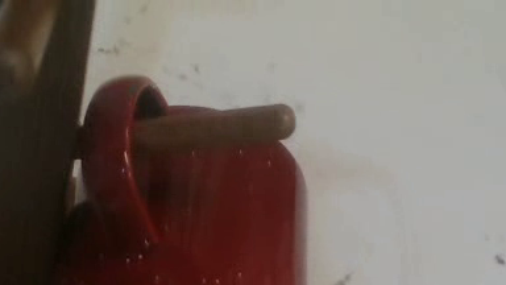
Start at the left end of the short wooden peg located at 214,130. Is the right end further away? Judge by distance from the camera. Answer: no
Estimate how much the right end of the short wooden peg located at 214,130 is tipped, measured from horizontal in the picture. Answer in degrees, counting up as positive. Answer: 6
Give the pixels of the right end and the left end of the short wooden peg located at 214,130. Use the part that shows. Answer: 295,121 and 133,138
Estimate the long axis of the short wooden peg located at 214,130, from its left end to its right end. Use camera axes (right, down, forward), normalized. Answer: (0.95, -0.08, -0.30)
